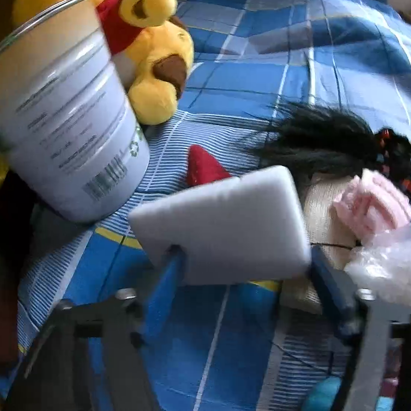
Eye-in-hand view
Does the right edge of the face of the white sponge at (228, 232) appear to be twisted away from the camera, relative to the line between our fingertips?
No
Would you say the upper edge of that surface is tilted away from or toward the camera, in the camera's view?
Toward
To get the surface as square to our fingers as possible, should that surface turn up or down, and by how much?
Turn it up by 5°
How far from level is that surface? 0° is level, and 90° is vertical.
53°
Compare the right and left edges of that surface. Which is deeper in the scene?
Left
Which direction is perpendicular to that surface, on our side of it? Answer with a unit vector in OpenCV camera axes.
[-0.36, 0.40, -0.84]
